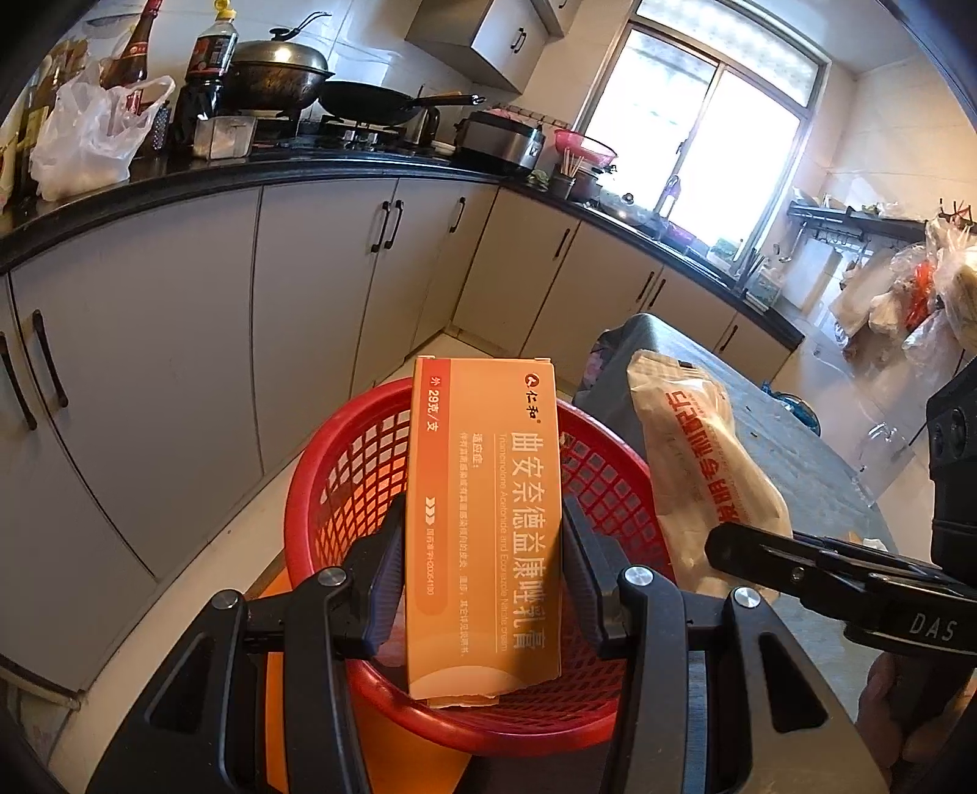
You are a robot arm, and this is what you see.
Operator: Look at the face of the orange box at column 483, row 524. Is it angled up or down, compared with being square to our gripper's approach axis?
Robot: Up.
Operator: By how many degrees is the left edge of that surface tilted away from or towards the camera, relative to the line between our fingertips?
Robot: 7° towards.
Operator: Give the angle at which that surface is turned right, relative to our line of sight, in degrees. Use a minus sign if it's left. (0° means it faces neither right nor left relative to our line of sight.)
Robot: 8
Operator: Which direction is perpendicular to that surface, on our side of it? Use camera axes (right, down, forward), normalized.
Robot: [0.15, -0.36, -0.92]
